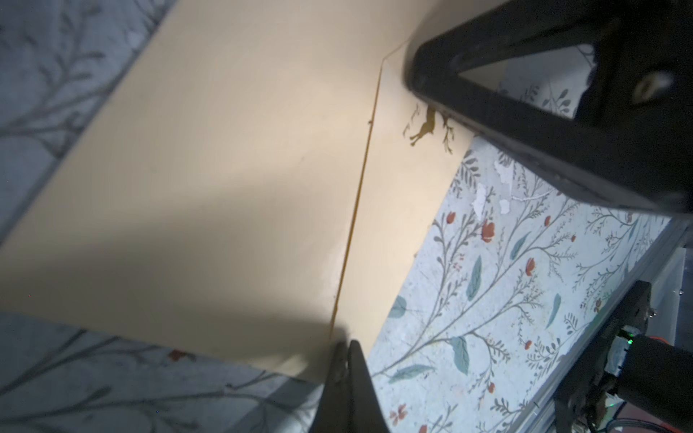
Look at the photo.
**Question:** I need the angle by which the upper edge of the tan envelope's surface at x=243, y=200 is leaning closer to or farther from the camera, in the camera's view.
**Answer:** Closer by 5°

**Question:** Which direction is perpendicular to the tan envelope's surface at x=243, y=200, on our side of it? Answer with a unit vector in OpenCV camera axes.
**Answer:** x=0.46, y=0.15, z=-0.88

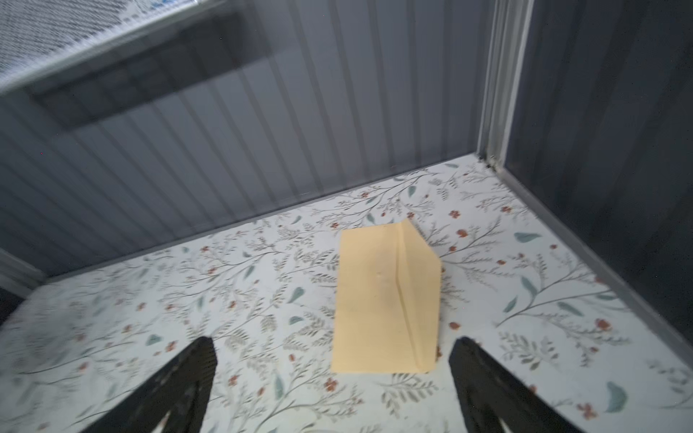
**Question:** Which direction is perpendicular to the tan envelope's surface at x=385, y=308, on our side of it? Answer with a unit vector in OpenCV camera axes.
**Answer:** x=-0.23, y=-0.69, z=-0.69

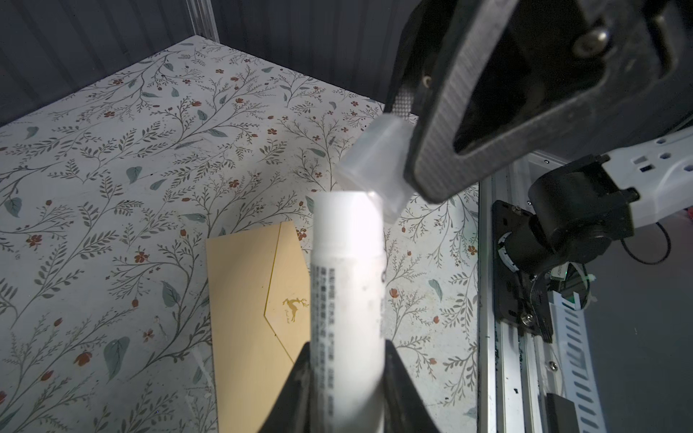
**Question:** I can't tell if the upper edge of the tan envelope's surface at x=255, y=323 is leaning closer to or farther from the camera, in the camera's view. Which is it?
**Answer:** Farther

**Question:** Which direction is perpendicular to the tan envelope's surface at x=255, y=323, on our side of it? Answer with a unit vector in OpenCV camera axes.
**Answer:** x=0.15, y=-0.58, z=-0.80

